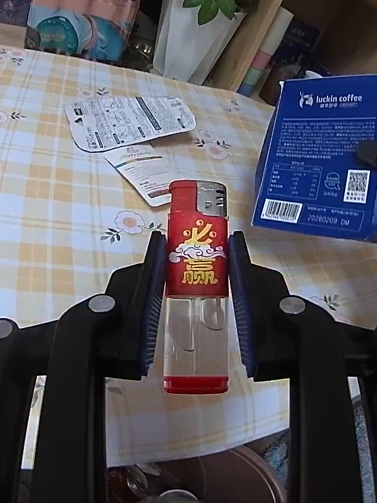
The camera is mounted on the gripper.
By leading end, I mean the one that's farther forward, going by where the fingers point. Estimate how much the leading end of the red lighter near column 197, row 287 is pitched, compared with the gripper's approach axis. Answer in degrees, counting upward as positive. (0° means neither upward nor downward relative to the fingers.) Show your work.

Ends: upper column 195, row 180; lower column 198, row 393
Axis, lower to upper (right, down, forward): x=-0.01, y=-0.97, z=0.26
Fingers: x=0.01, y=-0.53, z=0.85
Result: 43

